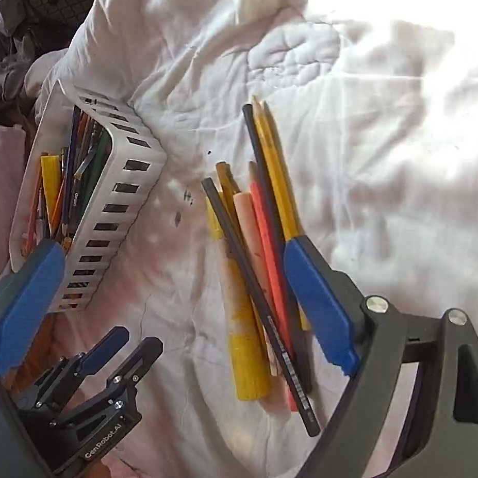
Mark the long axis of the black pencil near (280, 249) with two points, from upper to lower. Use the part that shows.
(244, 104) and (303, 394)
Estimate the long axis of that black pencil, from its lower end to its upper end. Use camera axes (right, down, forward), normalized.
x=-0.21, y=-0.98, z=0.04
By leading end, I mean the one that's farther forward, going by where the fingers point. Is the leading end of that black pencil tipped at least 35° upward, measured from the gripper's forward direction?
yes
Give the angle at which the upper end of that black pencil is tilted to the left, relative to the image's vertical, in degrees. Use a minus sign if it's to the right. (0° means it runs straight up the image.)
12
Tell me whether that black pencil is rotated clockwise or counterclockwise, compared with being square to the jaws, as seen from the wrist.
CCW
